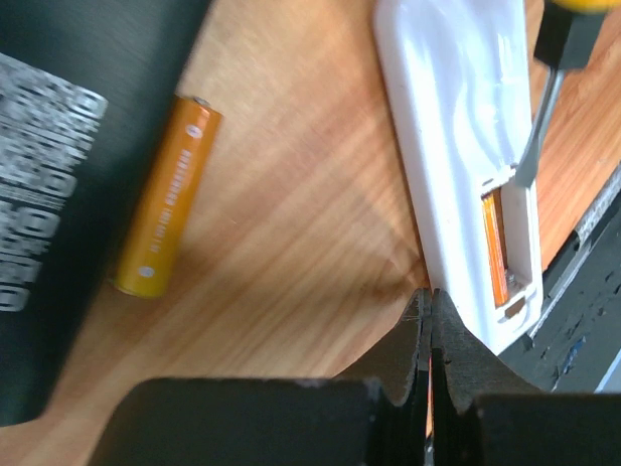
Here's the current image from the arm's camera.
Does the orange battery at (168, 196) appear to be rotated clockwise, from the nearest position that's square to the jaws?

yes

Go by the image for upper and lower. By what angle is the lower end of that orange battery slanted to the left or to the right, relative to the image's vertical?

18 degrees left

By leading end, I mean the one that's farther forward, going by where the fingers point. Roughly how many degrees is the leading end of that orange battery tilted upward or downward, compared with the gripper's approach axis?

43 degrees up

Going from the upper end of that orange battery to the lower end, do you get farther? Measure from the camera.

yes

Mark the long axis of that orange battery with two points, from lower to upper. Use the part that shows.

(135, 295) and (200, 99)

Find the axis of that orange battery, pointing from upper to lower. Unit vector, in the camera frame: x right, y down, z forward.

x=-0.32, y=0.94, z=0.12

